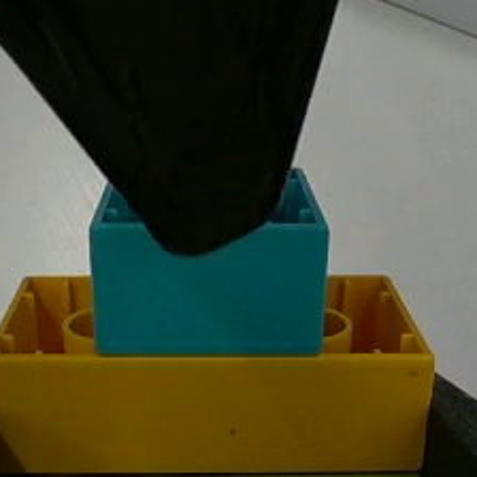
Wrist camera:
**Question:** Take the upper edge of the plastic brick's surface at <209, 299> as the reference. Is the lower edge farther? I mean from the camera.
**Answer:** yes

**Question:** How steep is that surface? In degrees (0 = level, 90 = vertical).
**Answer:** 47°

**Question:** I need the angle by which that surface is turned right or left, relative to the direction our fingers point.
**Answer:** right by 2°

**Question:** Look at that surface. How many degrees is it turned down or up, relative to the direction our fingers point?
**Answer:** up by 27°

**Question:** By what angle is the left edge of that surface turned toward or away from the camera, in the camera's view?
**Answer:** toward by 2°

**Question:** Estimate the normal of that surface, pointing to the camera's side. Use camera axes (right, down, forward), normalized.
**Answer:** (0.06, 0.34, -0.94)

